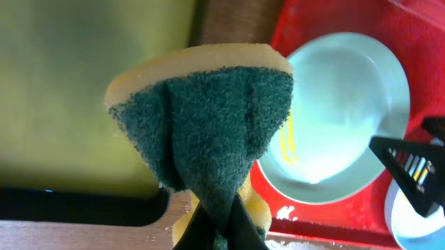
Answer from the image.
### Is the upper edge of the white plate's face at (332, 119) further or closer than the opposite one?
closer

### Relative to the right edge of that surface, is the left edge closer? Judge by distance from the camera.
yes

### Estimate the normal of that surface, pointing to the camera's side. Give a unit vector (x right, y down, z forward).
x=0.19, y=0.25, z=-0.95

